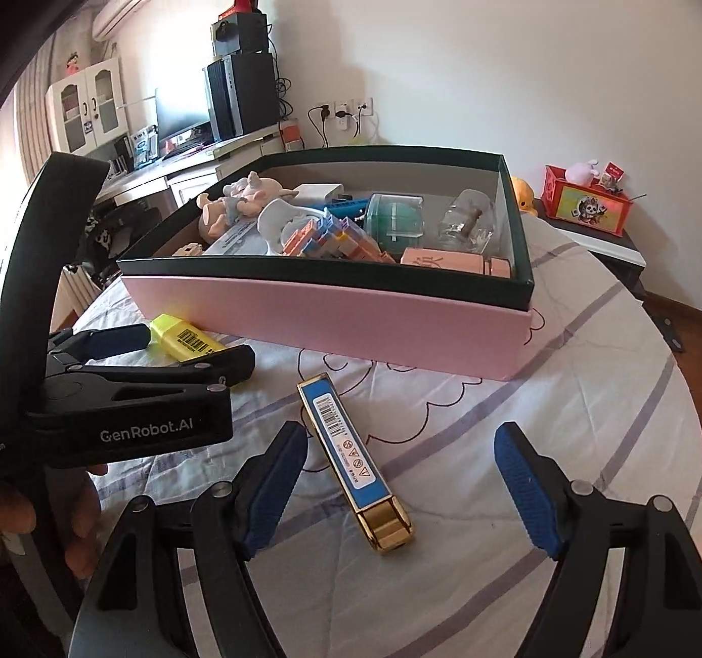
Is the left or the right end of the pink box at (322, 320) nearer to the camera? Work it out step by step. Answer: Ends: right (526, 356); left (121, 288)
Axis, left to right (right, down, forward): x=0.94, y=0.16, z=-0.30
Result: Right
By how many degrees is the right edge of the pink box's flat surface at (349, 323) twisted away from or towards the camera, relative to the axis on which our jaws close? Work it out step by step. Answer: Normal (right, down, forward): x=-0.32, y=0.68, z=-0.66
Line between the fingertips: x=0.99, y=0.00, z=-0.15
Result: 13° towards
